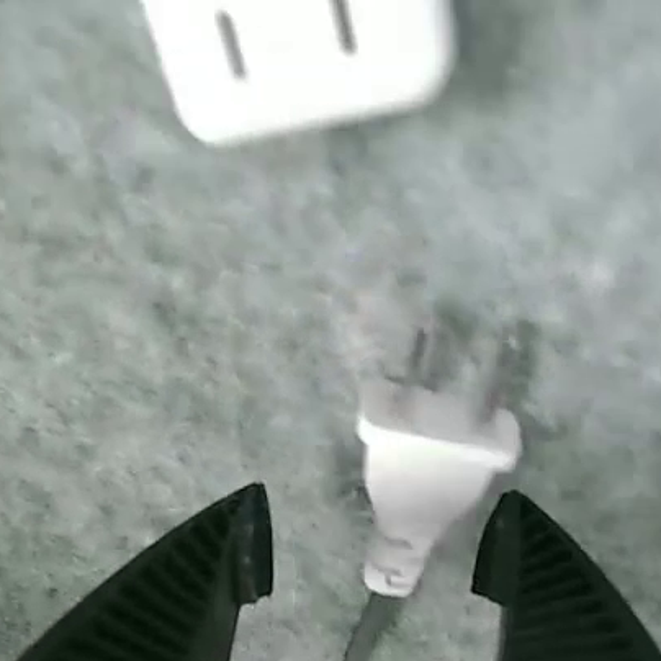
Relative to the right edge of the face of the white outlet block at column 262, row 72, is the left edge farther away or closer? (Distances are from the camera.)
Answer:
farther away
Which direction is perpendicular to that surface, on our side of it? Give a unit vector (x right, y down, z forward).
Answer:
(-0.15, 0.41, -0.90)
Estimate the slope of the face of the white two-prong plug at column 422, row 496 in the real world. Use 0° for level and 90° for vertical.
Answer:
6°
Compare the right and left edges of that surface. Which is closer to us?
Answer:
right
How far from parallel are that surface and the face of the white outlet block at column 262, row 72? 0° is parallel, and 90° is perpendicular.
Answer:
11°
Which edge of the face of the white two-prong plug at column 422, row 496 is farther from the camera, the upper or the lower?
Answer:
lower
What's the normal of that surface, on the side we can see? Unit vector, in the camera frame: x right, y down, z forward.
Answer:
(-0.23, 0.56, -0.80)
